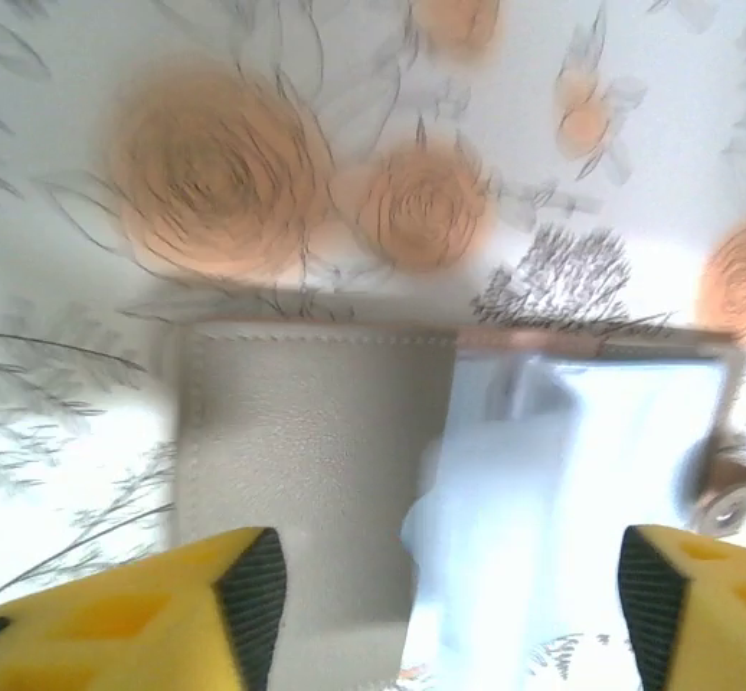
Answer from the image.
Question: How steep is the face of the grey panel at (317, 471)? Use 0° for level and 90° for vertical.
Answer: 1°

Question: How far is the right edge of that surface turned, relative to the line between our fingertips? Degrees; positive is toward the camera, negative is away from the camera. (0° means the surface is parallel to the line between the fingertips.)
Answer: -21

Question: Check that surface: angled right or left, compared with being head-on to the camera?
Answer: right

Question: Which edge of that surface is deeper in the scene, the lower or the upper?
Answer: lower

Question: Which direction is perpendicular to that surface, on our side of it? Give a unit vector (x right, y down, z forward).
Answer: [0.25, 0.33, -0.91]

